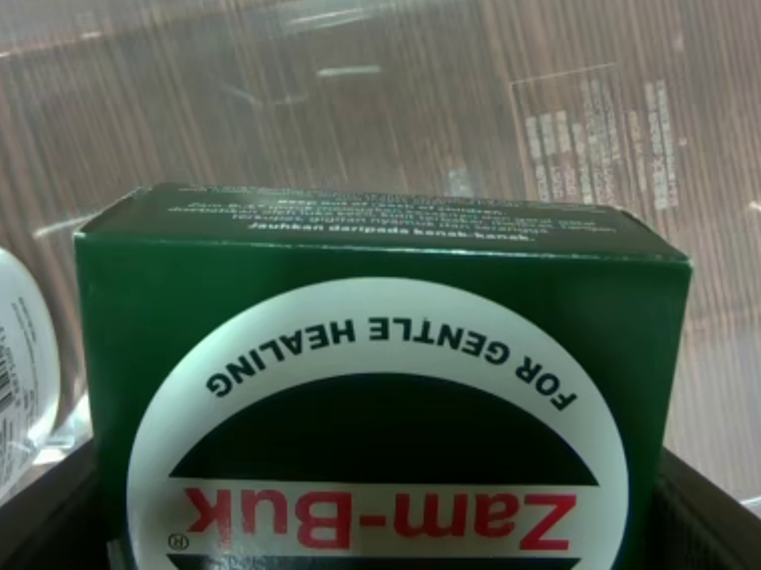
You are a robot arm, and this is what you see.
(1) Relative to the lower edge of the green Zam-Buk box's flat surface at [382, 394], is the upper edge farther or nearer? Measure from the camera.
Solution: Nearer.
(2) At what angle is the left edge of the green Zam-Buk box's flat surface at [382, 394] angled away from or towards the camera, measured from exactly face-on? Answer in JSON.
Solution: {"direction": "towards", "degrees": 1}
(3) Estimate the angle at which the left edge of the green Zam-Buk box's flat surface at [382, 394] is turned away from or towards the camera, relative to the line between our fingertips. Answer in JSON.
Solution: {"direction": "towards", "degrees": 2}
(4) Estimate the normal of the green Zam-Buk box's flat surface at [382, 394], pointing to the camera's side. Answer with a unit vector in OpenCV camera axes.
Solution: x=0.01, y=0.31, z=-0.95
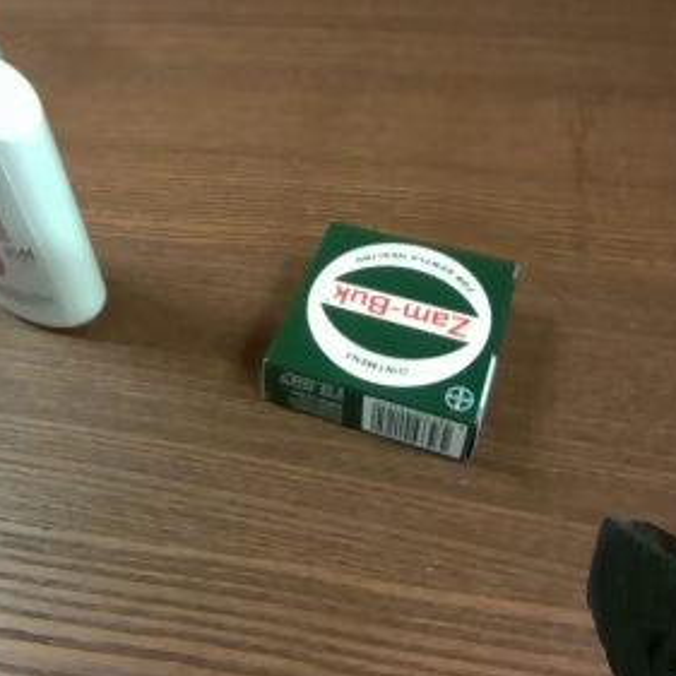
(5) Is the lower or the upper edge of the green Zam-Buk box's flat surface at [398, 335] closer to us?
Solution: Lower.
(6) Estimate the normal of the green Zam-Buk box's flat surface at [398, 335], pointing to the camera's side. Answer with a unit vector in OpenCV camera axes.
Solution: x=0.00, y=-0.56, z=-0.83
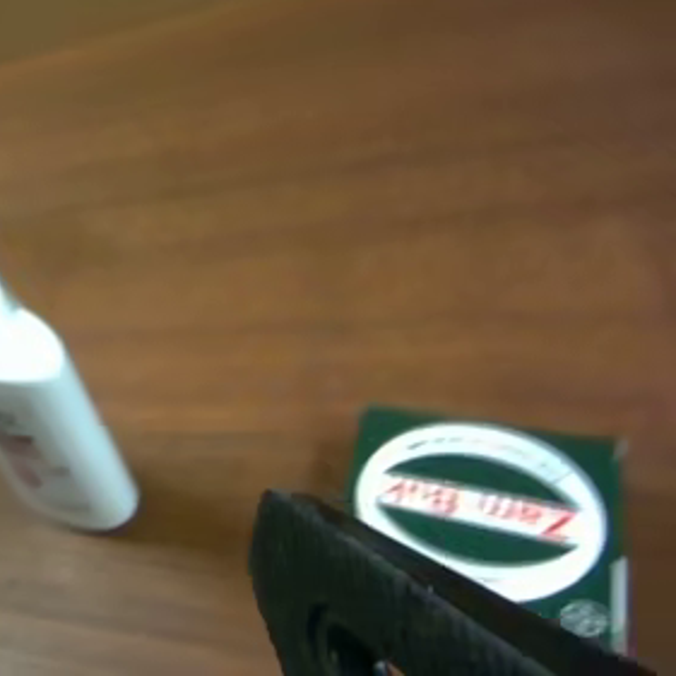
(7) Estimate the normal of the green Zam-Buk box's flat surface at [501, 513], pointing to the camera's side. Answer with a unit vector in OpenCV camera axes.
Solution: x=-0.11, y=-0.66, z=-0.74
